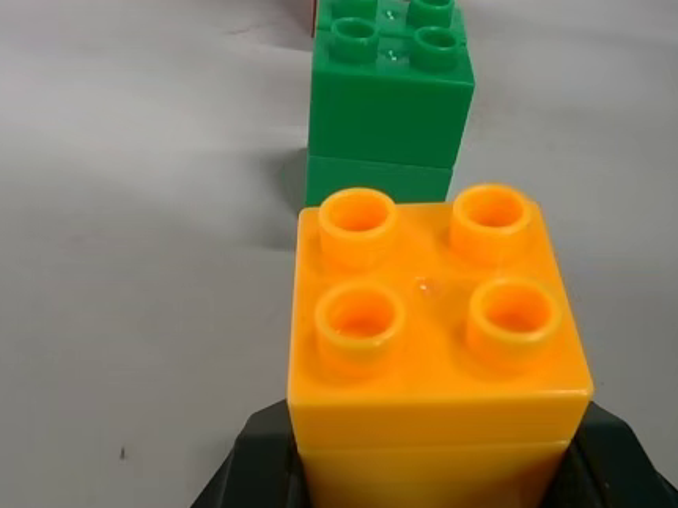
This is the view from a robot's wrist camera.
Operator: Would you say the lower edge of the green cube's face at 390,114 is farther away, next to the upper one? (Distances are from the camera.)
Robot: yes
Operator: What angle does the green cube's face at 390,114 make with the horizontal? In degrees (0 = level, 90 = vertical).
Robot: 86 degrees
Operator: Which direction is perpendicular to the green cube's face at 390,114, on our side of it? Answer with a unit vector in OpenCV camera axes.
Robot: x=-0.01, y=0.63, z=-0.77
